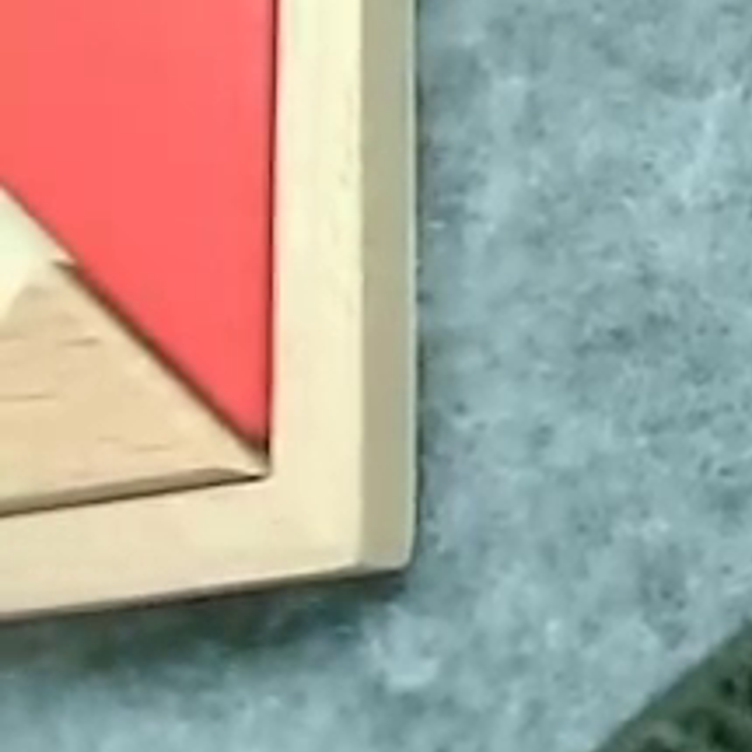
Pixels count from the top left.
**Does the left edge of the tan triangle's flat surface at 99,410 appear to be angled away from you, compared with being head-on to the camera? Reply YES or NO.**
YES

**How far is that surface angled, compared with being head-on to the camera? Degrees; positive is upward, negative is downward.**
6

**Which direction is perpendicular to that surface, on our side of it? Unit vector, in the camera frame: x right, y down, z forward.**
[-0.59, -0.08, -0.80]

